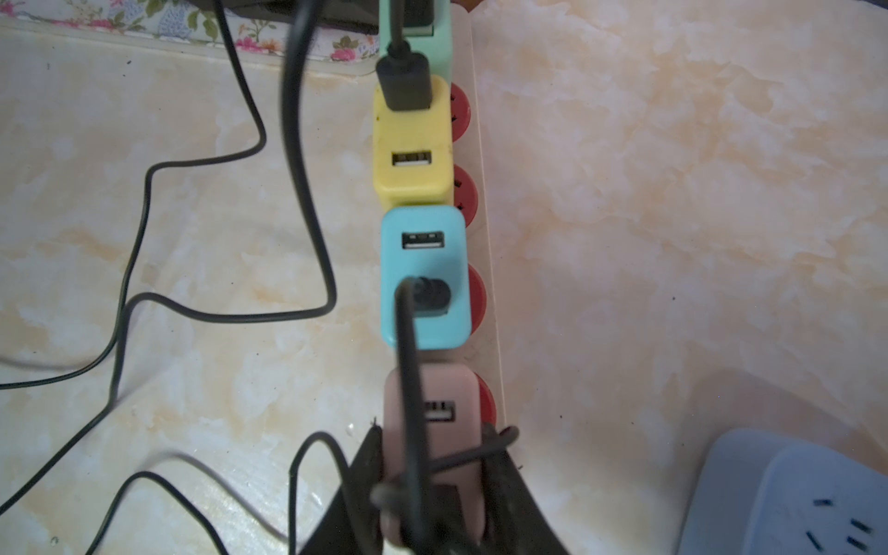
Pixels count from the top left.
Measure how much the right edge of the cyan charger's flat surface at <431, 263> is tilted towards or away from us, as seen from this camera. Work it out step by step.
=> Normal (right, down, forward): x=0.04, y=-0.22, z=-0.98
Result: 0 degrees
